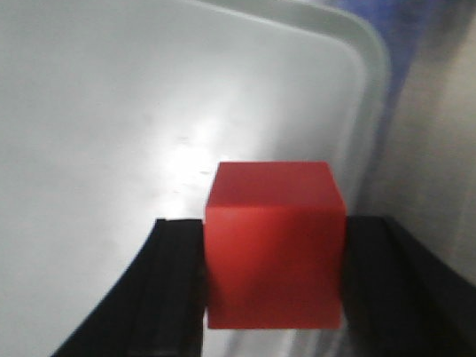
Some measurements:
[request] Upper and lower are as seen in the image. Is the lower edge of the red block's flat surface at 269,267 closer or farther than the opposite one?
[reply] farther
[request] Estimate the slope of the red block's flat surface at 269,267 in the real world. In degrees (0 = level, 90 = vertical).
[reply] 19 deg
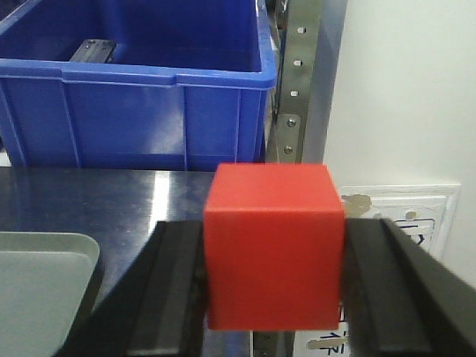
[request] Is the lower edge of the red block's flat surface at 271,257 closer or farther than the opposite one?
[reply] farther
